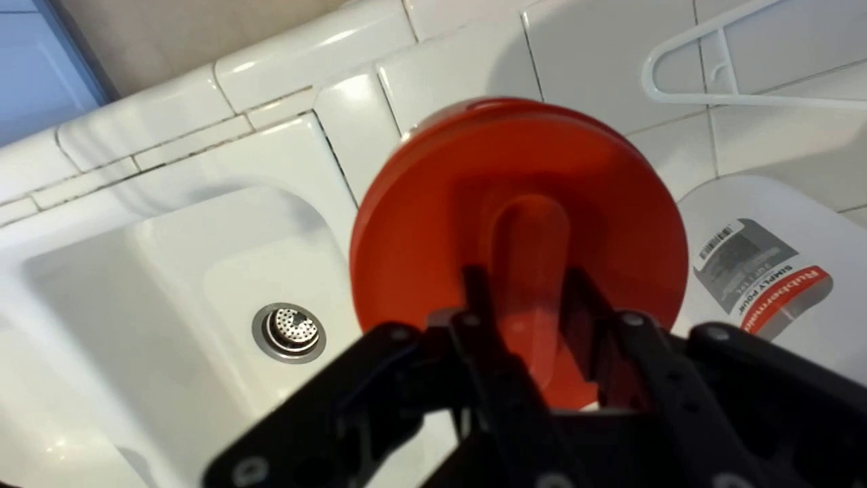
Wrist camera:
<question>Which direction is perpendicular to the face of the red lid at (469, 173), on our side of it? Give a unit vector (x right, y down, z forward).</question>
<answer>x=0.05, y=0.38, z=-0.92</answer>
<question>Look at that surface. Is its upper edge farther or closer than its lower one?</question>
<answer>Closer.</answer>
